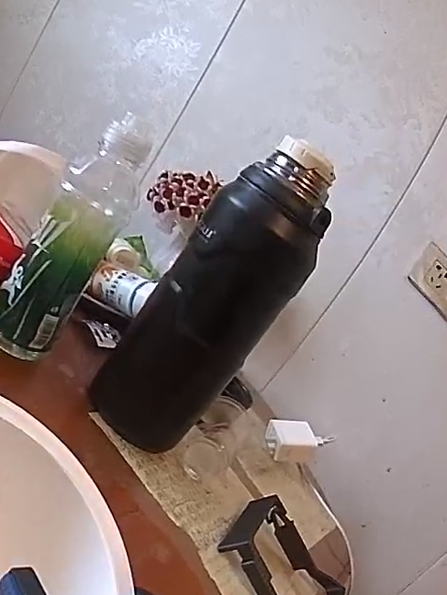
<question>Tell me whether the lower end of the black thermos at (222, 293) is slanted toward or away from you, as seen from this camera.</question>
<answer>Away from me.</answer>
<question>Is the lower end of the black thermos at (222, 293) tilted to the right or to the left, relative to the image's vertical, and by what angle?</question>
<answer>To the left by 34°.</answer>
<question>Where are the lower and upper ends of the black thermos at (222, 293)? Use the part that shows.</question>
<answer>(118, 434) and (312, 148)</answer>
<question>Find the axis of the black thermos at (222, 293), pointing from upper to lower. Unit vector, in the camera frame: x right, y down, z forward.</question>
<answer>[-0.59, 0.79, 0.14]</answer>
